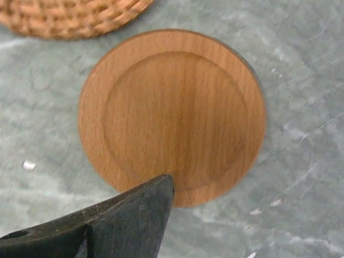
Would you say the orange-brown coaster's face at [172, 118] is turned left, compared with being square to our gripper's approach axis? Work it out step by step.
Normal (right, down, forward): [0.05, 0.19, -0.98]
Fingers: [0.21, -0.73, 0.65]
Result: no
